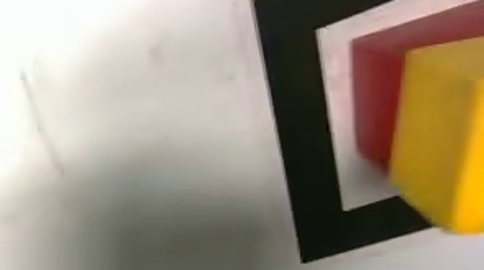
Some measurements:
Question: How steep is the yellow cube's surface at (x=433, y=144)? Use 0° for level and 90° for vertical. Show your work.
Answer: Normal (right, down, forward): x=-0.99, y=0.12, z=-0.13
Up: x=0.24, y=0.29, z=-0.92
Result: 85°

